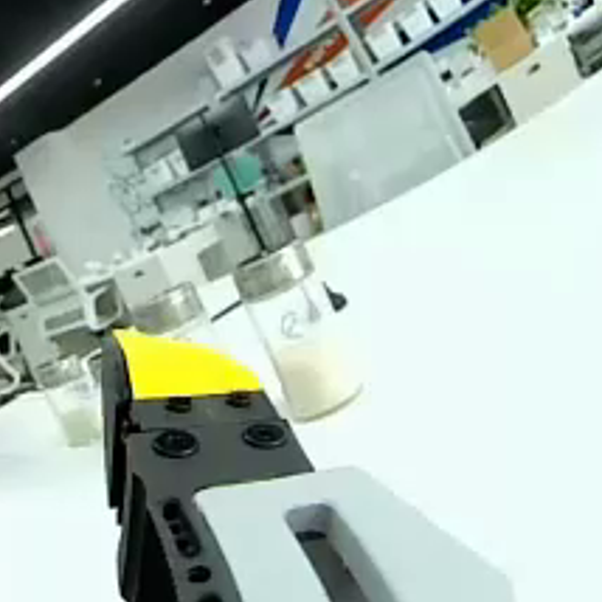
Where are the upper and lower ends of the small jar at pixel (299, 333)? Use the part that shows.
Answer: (266, 255) and (331, 411)
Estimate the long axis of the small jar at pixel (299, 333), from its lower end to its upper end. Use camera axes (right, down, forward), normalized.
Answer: x=-0.41, y=-0.90, z=-0.18
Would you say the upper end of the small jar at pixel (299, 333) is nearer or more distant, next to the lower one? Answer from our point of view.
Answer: Nearer
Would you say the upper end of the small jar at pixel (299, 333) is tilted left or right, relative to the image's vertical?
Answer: Left
